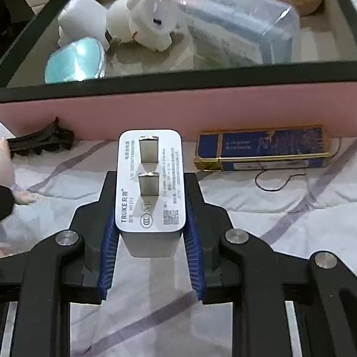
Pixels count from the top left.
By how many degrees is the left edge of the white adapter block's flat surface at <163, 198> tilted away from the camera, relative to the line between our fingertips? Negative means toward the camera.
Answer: 2
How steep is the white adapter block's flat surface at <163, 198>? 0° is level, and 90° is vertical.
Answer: 18 degrees
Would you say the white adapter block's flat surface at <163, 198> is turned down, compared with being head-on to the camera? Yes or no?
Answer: No
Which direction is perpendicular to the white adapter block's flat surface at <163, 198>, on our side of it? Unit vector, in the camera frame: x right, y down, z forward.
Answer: (0.06, -0.41, -0.91)
